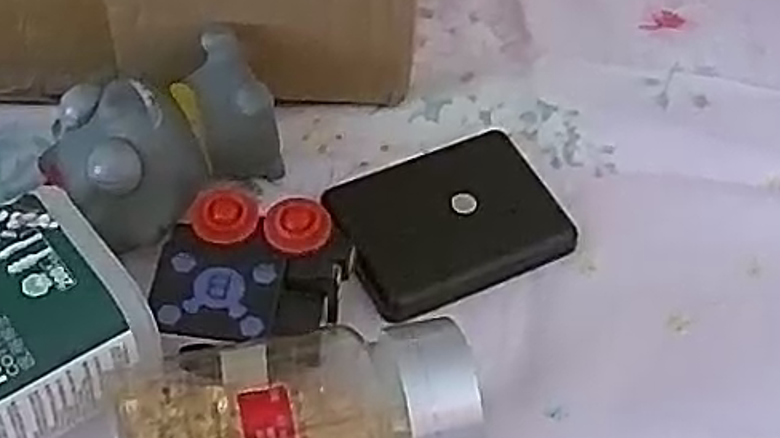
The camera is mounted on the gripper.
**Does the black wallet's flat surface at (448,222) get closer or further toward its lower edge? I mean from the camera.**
closer

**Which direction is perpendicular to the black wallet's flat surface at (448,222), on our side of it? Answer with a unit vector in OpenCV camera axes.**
(0.05, -0.63, -0.77)

